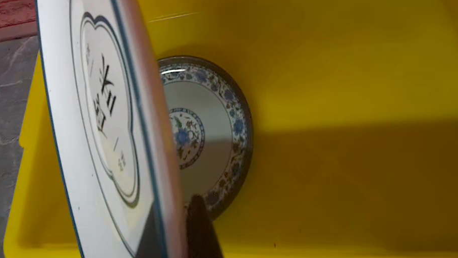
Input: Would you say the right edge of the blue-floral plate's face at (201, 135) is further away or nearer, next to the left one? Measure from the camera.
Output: nearer
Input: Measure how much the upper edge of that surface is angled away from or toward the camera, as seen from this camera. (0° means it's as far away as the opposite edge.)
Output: 14° away from the camera
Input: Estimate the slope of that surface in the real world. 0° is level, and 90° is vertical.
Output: 1°
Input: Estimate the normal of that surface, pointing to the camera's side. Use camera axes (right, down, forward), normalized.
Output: (-0.19, -0.25, -0.95)
